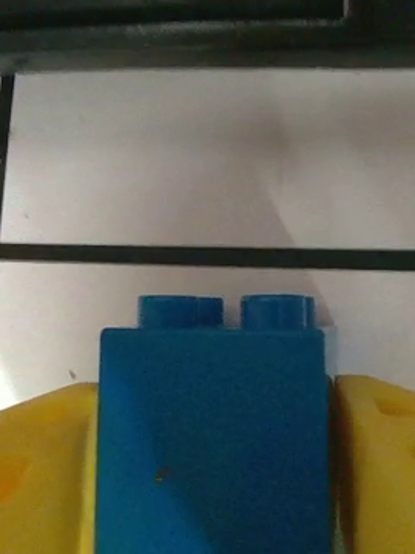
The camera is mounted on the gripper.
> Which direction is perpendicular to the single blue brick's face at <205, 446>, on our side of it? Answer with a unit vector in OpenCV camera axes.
[-0.14, -0.08, -0.99]
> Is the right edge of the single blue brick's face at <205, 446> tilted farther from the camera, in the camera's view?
no
